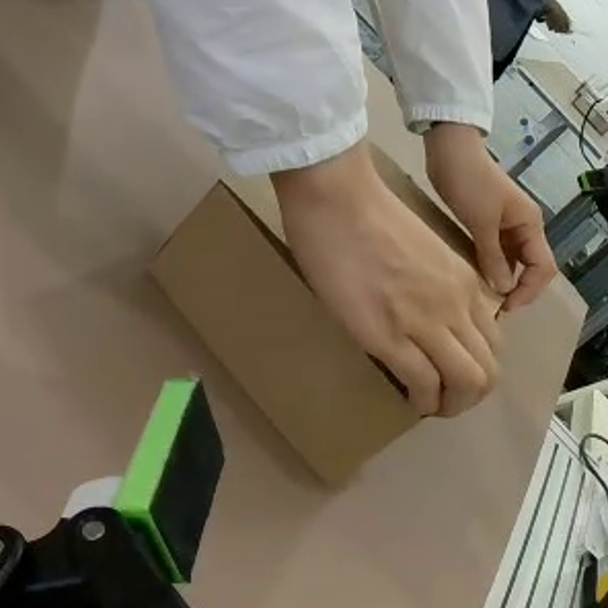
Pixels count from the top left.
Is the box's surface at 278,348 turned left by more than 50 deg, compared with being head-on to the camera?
No
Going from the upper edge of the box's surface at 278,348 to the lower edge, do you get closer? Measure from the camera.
No
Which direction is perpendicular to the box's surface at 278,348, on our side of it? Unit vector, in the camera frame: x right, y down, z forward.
[-0.43, 0.30, -0.85]
